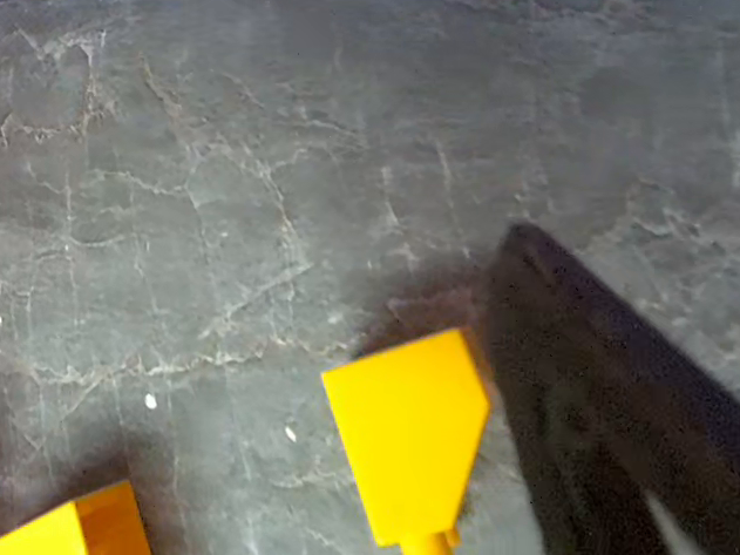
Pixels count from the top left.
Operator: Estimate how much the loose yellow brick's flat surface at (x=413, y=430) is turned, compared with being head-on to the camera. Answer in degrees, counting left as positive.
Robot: 9
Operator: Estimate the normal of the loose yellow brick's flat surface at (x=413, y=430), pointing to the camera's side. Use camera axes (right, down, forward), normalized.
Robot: (-0.19, -0.01, -0.98)
